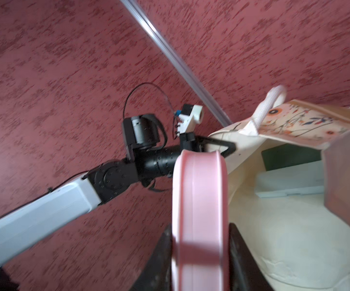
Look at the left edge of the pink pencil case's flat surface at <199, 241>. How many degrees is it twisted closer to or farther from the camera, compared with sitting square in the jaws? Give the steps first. Normal (right, down, forward): [-0.18, -0.14, -0.97]
Line between the fingertips: [0.99, 0.01, -0.14]
Result: Farther by 2°
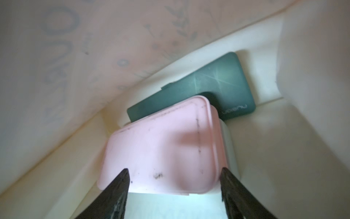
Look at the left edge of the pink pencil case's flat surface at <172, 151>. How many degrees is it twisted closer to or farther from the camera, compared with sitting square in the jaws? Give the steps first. Normal (right, down, forward): [-0.60, -0.32, -0.73]
Line between the fingertips: [1.00, 0.01, 0.01]
Result: Farther by 38°
